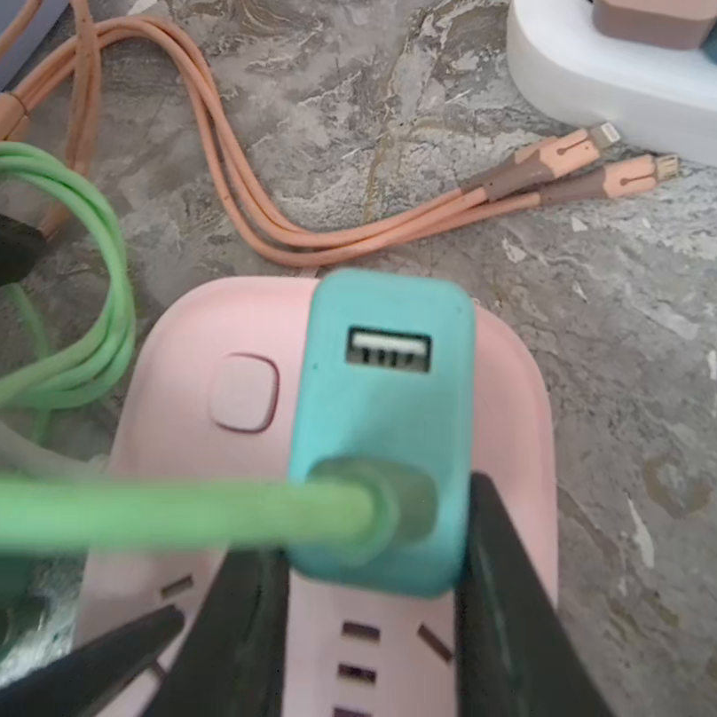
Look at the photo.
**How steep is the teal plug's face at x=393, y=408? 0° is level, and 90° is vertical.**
6 degrees

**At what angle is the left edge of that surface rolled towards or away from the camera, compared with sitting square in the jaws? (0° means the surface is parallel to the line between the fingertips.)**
away from the camera by 4 degrees

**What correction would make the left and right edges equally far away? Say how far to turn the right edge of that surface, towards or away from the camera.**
0 degrees

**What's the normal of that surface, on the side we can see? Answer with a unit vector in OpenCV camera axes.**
(-0.05, -0.10, -0.99)

